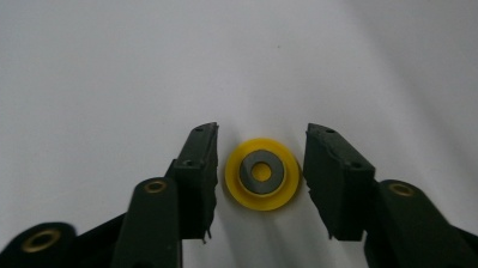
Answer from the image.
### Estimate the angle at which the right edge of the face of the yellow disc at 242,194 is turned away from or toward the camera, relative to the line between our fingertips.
3° toward.

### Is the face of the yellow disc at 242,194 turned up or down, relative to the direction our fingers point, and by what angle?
40° up.

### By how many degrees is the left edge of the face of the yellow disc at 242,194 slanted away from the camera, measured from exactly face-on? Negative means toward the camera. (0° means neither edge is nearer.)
1

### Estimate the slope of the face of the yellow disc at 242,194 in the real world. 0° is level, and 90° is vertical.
0°.

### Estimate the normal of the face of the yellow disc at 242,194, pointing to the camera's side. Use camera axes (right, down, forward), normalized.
(-0.04, -0.35, -0.94)

